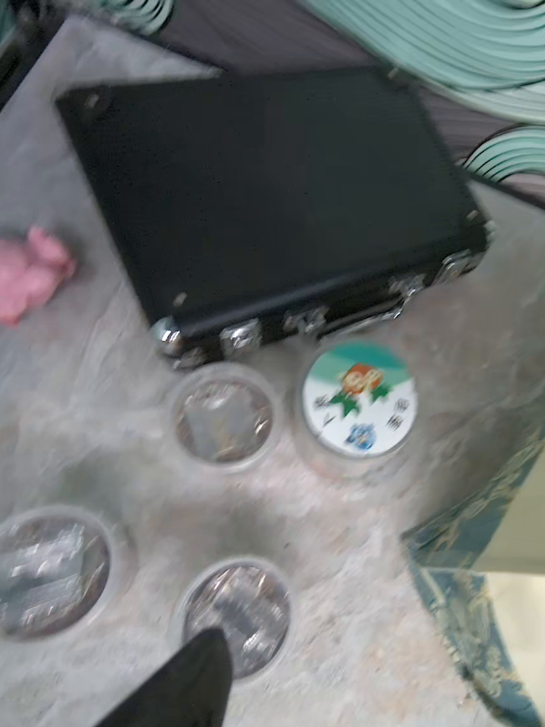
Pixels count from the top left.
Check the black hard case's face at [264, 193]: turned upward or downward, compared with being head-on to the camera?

up

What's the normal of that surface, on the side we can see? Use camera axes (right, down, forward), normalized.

(-0.03, -0.39, -0.92)

